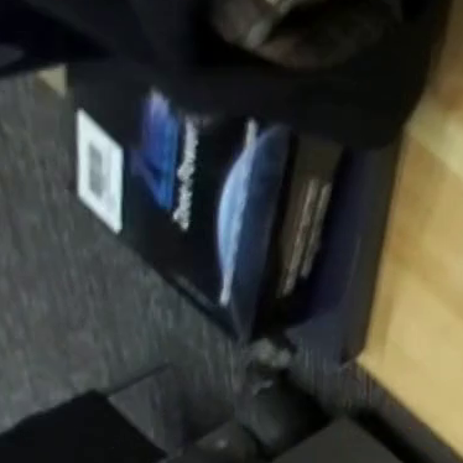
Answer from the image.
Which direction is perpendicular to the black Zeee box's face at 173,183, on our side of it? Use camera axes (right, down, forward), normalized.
[-0.80, 0.37, -0.47]

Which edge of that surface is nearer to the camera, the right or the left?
the right edge

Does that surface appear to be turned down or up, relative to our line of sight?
down

